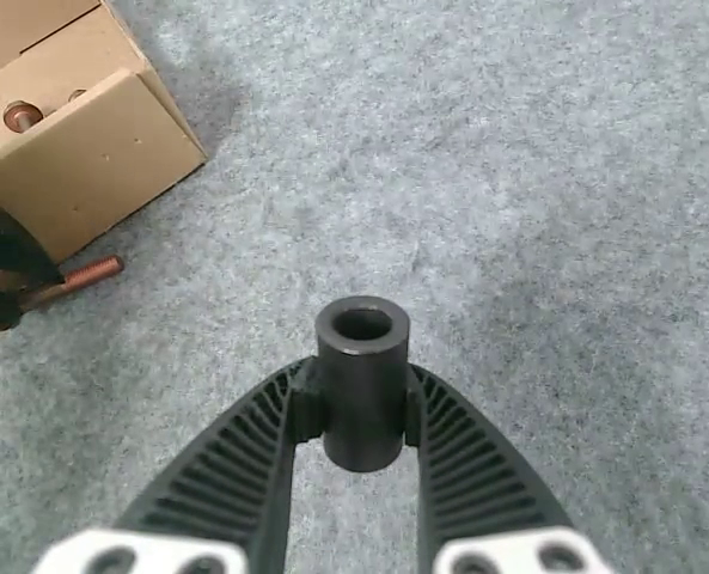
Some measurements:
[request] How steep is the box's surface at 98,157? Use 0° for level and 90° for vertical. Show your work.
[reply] Normal (right, down, forward): [0.53, 0.71, -0.46]
Up: [-0.25, -0.40, -0.88]
Result: 89 degrees
